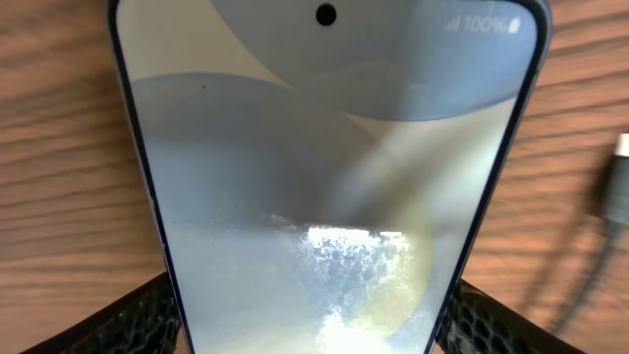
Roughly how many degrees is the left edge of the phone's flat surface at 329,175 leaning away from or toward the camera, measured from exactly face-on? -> 0 degrees
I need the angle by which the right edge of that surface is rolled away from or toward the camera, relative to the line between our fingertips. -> 2 degrees toward the camera
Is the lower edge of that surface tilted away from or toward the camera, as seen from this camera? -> away from the camera
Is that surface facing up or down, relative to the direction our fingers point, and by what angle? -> 1 degree down
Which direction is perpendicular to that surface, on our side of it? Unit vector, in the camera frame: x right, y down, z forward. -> [-0.05, 0.45, -0.89]
